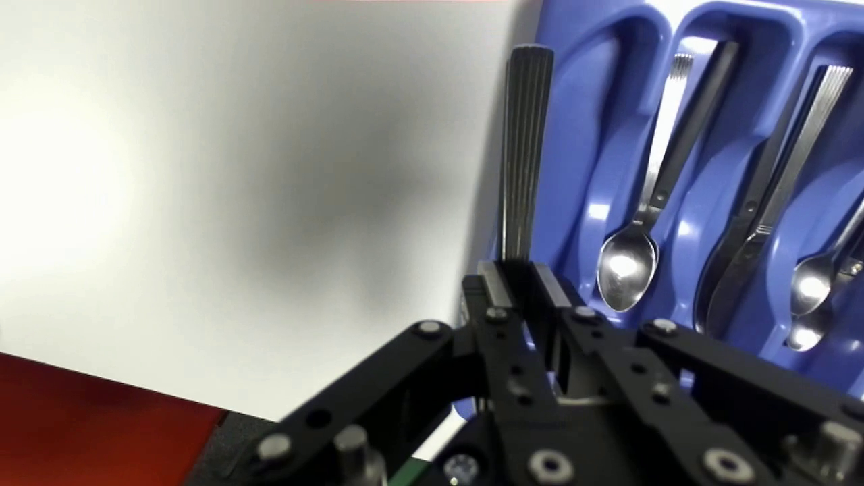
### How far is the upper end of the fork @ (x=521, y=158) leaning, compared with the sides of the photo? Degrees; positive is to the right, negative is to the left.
6

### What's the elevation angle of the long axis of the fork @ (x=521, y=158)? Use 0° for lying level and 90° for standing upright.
5°

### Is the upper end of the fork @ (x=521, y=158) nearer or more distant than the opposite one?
nearer

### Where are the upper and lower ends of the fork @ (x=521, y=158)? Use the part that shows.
(x=532, y=44) and (x=511, y=262)

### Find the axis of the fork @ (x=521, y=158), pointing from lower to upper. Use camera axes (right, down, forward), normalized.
x=0.03, y=-0.94, z=-0.33

